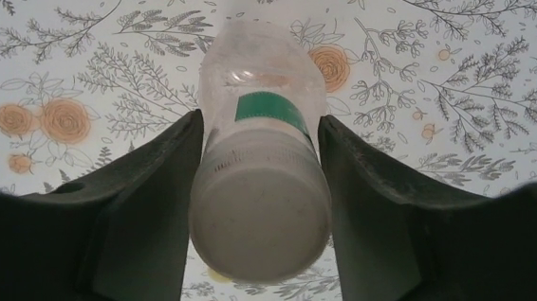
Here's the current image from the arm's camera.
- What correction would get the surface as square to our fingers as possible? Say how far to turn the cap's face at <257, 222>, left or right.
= turn it 1° left
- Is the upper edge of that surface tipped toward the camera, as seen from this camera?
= yes
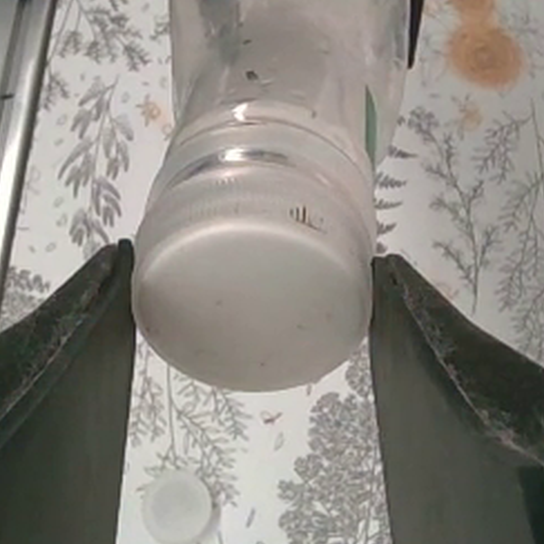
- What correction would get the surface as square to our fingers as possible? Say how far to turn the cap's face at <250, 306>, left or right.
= 0°
